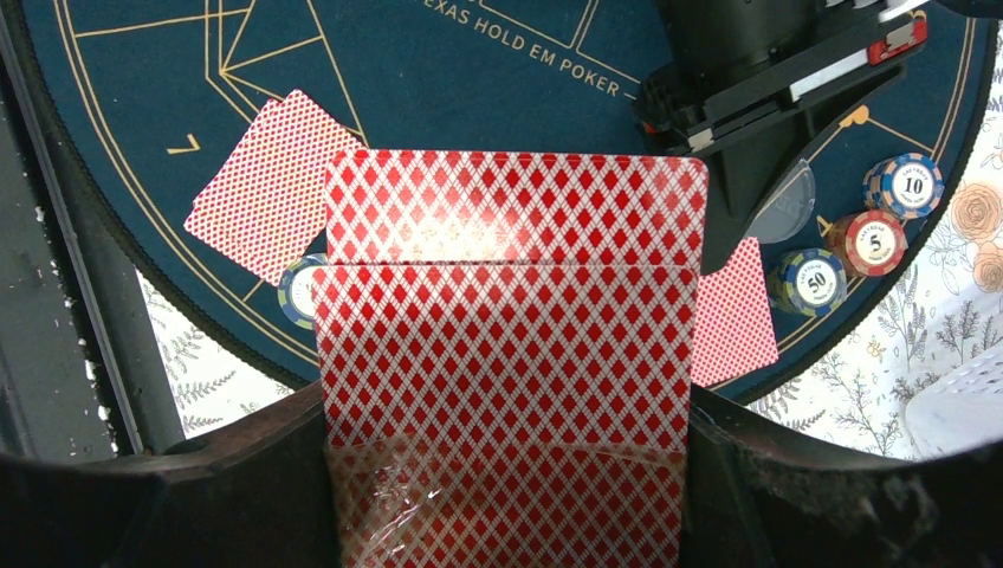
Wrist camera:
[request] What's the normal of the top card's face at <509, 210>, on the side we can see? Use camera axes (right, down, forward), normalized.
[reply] [-0.07, 0.08, -0.99]
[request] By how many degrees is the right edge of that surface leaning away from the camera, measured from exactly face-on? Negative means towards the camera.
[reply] -3
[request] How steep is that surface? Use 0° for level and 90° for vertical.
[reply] 10 degrees.
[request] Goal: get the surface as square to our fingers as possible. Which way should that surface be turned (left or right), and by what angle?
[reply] Turn it 4 degrees right.
